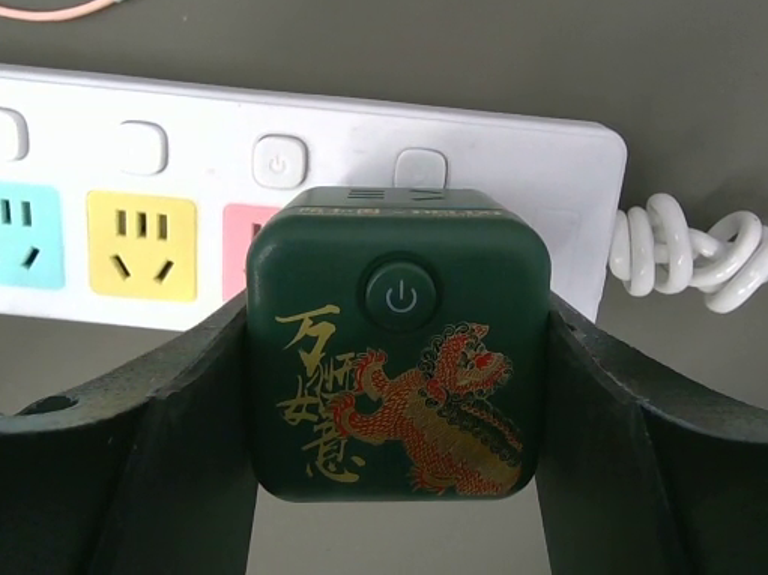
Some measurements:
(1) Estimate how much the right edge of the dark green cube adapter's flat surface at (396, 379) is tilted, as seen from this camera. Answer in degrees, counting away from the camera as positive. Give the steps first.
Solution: Normal (right, down, forward): x=0.01, y=0.21, z=-0.98
Result: 2
